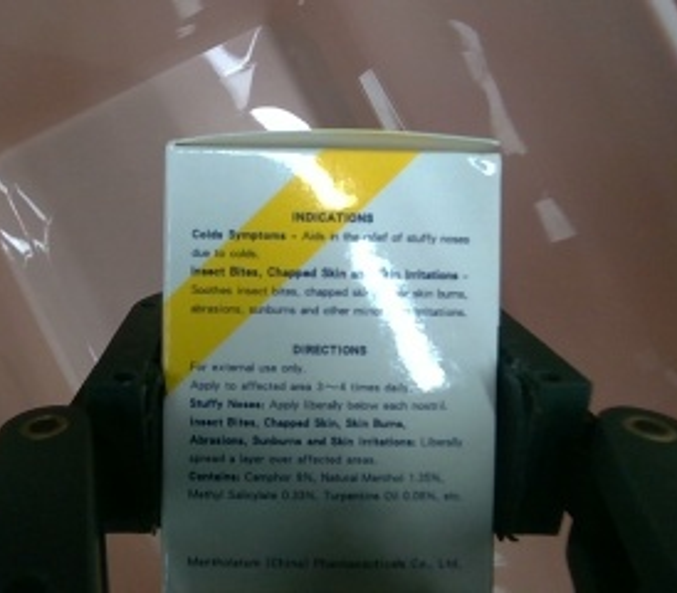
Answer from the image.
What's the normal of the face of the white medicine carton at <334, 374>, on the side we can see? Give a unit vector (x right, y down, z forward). (0.14, 0.00, -0.99)
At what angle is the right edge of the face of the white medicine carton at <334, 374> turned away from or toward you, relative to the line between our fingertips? 0 deg
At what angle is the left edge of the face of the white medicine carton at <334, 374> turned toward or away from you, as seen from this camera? toward by 8 deg
